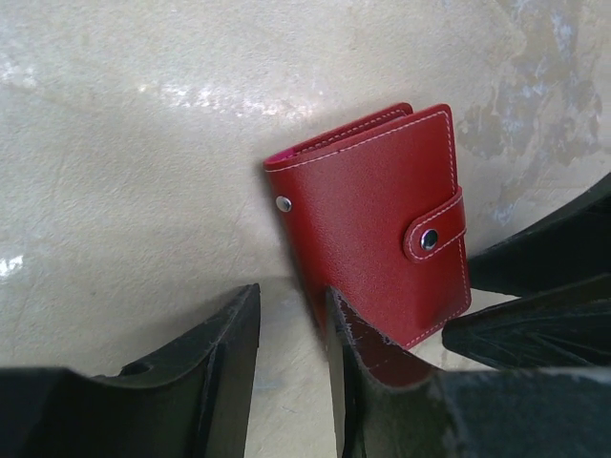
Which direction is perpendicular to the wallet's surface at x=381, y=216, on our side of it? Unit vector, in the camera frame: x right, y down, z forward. [0.40, 0.25, -0.88]
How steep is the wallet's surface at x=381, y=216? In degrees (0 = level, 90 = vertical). 3°
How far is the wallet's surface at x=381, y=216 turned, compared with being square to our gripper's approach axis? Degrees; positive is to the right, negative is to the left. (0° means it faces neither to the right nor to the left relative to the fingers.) 27
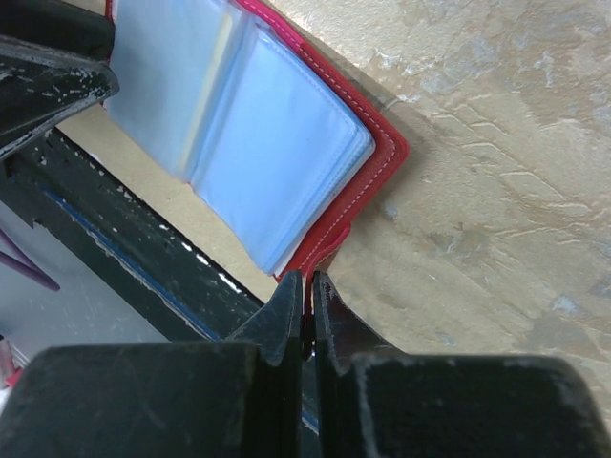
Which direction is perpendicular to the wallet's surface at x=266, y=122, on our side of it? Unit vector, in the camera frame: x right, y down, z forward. [-0.54, 0.37, -0.76]
